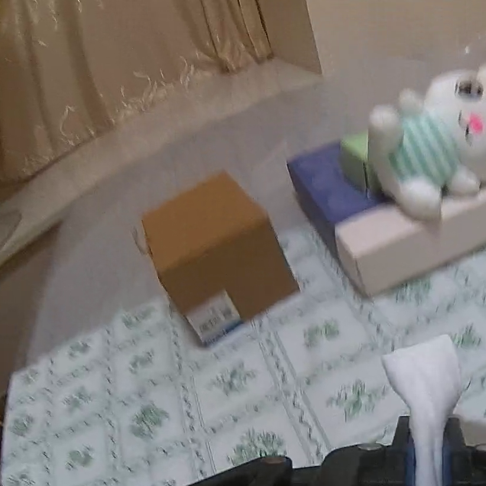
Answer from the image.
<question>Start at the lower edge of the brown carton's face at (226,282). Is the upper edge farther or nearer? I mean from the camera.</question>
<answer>nearer</answer>
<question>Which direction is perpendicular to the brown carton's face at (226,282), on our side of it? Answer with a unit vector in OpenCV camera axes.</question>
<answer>x=0.28, y=0.36, z=-0.89</answer>
